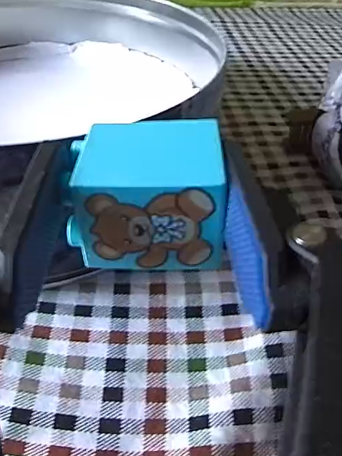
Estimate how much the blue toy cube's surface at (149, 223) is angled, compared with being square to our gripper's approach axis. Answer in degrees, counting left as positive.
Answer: 5
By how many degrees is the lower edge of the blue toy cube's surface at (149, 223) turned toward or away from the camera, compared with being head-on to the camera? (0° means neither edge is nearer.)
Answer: 43° away
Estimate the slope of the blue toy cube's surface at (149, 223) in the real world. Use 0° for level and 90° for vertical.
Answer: 90°
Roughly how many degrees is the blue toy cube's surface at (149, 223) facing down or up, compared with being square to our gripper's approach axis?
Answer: 4° down
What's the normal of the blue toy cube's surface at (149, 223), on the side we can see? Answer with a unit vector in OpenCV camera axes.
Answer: [-0.02, 0.69, -0.73]
